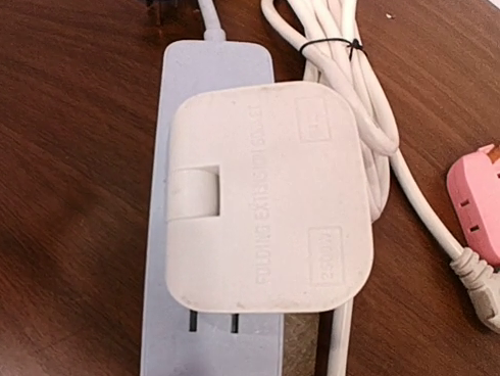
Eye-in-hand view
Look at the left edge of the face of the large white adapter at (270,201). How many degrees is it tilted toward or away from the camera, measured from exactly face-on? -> 6° away from the camera
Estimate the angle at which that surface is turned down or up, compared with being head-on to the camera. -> 16° up
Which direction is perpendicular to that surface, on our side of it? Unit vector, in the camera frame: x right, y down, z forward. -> [-0.16, -0.32, -0.93]
